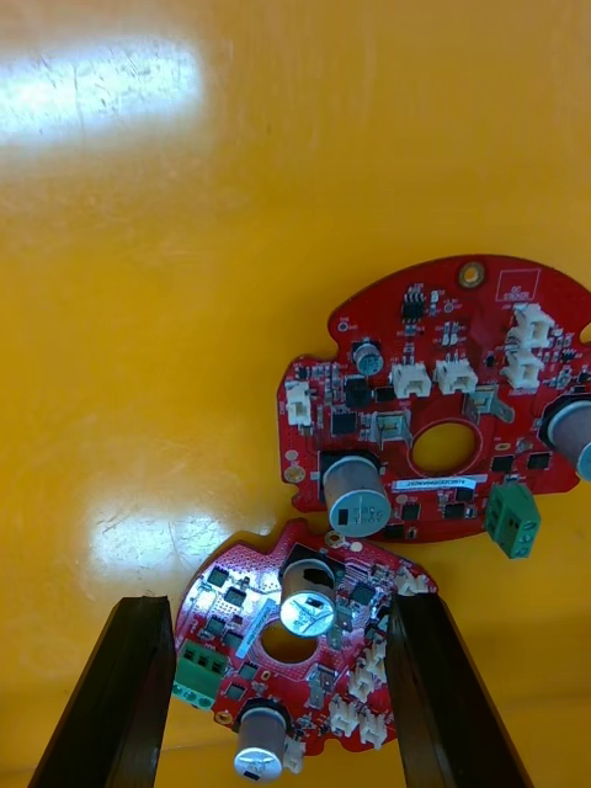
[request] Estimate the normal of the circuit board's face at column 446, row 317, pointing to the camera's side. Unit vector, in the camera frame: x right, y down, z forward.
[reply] x=0.06, y=0.51, z=-0.86
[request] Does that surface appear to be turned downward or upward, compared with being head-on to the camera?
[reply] down
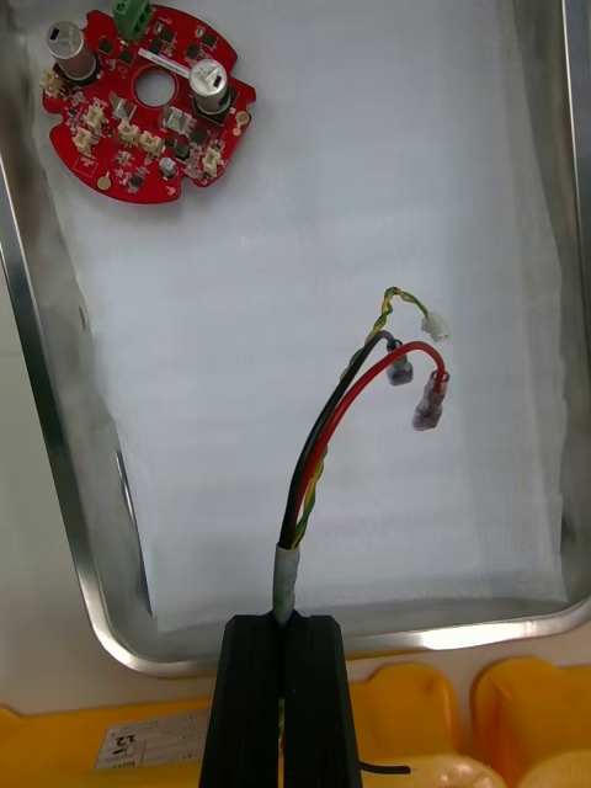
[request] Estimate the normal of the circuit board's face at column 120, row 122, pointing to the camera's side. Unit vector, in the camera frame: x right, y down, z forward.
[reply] x=0.02, y=0.01, z=-1.00
